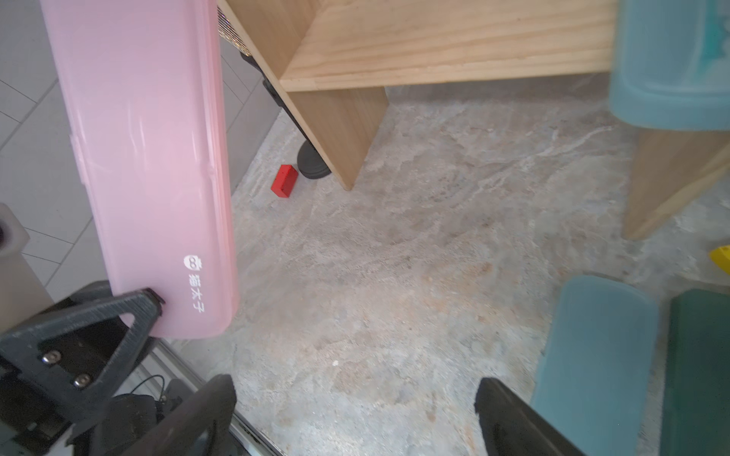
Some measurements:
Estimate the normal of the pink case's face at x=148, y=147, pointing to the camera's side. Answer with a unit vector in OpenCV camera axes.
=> [0.04, 0.23, -0.97]
